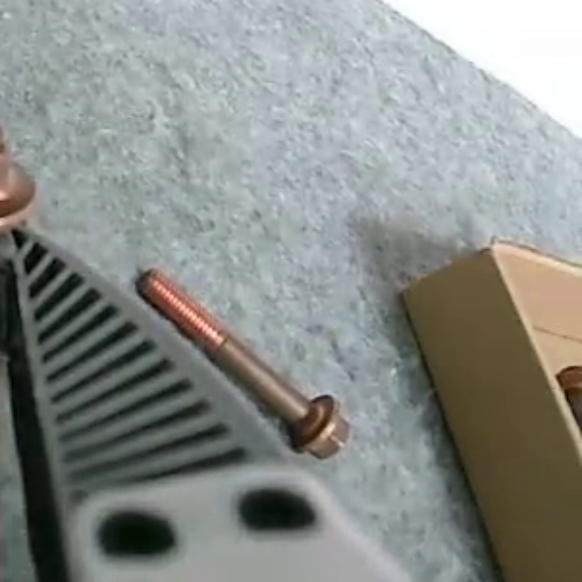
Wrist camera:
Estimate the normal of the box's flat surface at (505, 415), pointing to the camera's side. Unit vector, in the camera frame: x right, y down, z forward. [-0.69, -0.15, -0.71]
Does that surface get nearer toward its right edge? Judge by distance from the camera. Yes.
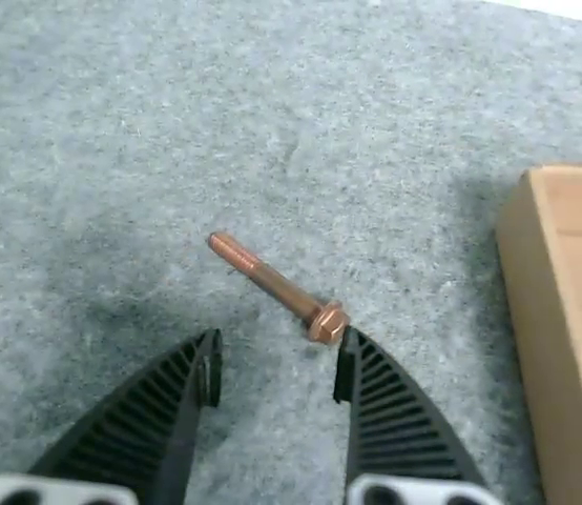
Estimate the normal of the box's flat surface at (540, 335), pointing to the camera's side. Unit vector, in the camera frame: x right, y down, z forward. [-1.00, -0.07, 0.01]
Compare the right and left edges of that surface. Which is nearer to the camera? Right.
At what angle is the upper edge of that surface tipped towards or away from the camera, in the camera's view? Away by 6 deg.
